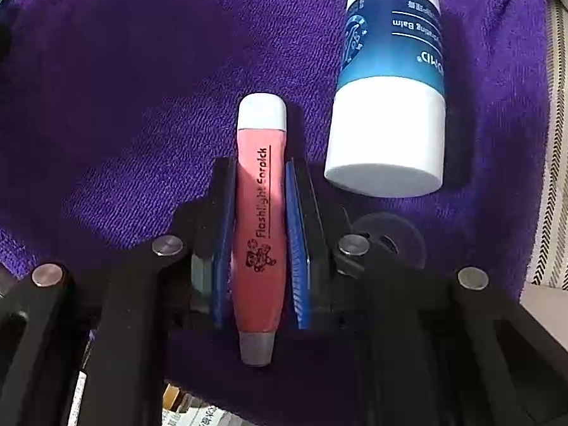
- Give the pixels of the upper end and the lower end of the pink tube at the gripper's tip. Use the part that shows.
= <261, 93> and <257, 366>
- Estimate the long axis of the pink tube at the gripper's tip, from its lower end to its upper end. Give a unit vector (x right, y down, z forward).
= x=-0.01, y=-0.99, z=0.17
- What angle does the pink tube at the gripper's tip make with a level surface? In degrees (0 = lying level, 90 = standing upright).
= 1°
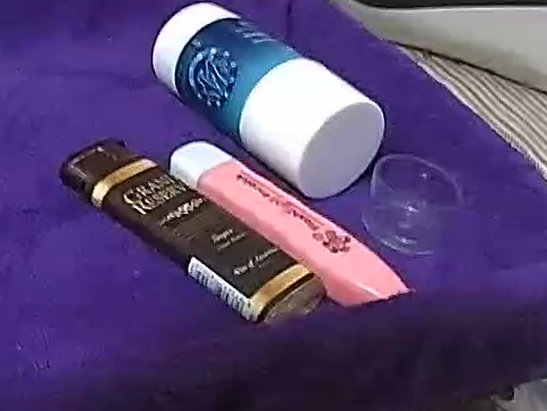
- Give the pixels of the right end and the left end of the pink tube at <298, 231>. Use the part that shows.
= <395, 307> and <198, 159>
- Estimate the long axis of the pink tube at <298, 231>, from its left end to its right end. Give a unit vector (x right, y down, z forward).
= x=0.73, y=0.53, z=-0.43
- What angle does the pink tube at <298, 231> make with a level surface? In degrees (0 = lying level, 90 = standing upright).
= 2°
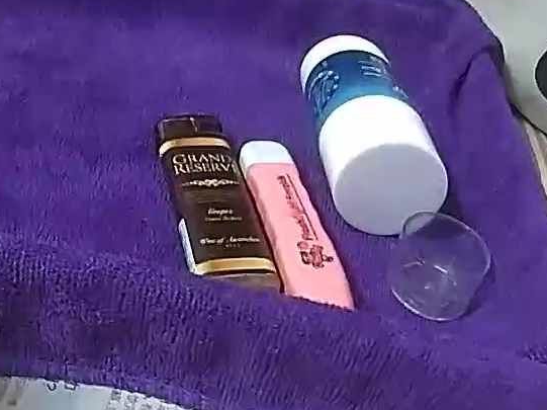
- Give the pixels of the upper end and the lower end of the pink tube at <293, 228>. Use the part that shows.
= <253, 140> and <330, 317>
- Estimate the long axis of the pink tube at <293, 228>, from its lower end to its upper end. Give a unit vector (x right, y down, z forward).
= x=-0.27, y=-0.63, z=0.72
